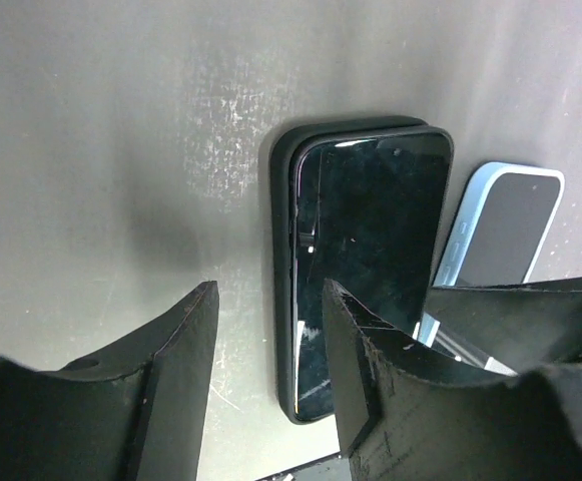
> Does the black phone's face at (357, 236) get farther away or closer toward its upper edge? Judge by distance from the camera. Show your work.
Normal (right, down, forward): x=0.45, y=0.39, z=-0.80
Result: Closer.
